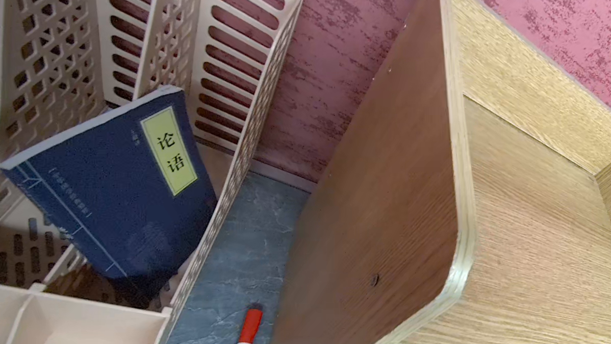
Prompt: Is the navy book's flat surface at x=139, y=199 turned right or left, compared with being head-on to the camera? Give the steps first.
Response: Normal (right, down, forward): (0.85, 0.29, -0.44)
Result: right

